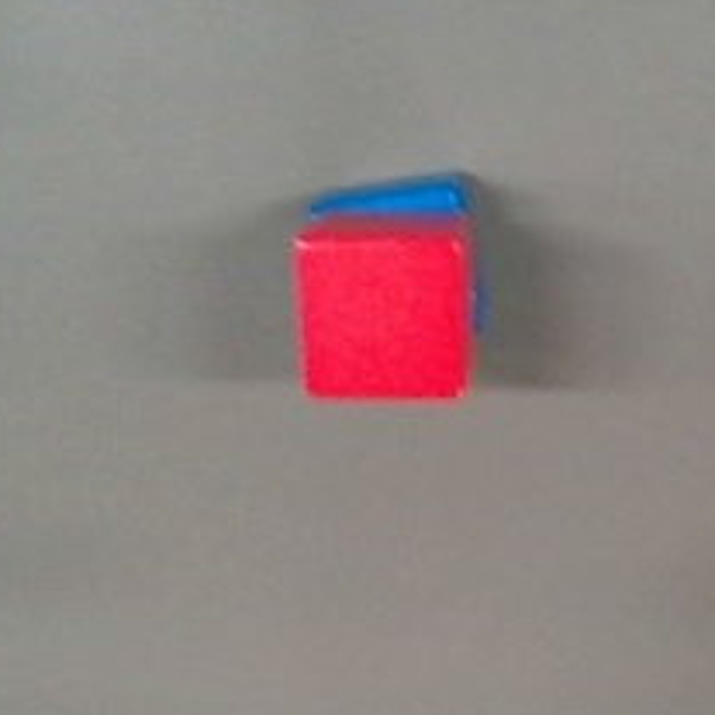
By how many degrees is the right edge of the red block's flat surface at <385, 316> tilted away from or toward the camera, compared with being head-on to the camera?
6 degrees toward the camera
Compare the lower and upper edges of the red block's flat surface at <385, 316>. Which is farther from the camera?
the lower edge
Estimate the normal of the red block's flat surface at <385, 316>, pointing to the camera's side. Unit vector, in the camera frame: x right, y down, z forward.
(-0.12, 0.27, -0.95)
